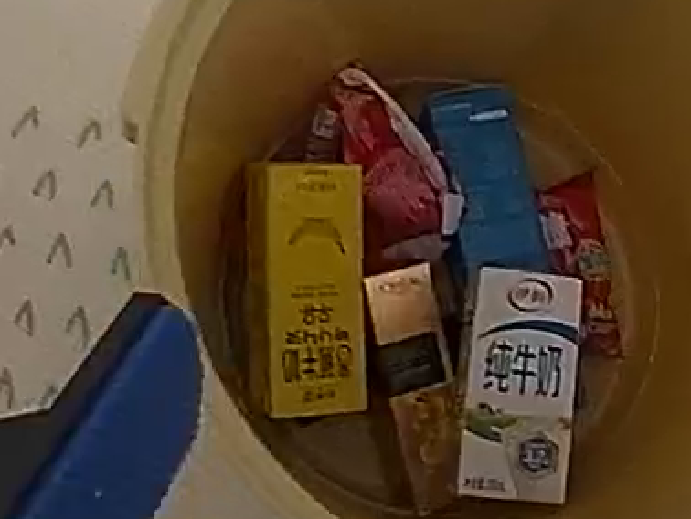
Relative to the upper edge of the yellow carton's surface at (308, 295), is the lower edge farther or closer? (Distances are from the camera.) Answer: farther
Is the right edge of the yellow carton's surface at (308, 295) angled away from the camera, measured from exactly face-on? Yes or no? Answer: yes
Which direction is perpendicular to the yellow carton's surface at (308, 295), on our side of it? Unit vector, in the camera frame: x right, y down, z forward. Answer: [0.32, 0.11, -0.94]
